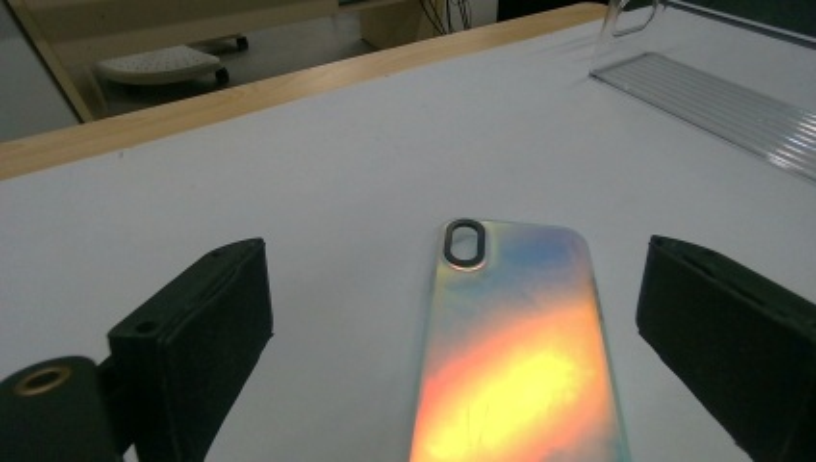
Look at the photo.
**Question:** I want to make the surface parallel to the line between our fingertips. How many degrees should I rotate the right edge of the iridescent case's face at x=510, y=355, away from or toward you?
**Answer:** turn it 1 degree away from me

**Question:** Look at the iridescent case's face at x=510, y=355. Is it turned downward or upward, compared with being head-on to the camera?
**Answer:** up

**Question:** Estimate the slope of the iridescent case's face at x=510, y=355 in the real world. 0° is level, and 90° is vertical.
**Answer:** 1 degree

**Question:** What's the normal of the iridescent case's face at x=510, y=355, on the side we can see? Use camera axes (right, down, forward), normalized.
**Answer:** x=-0.01, y=-0.72, z=-0.69

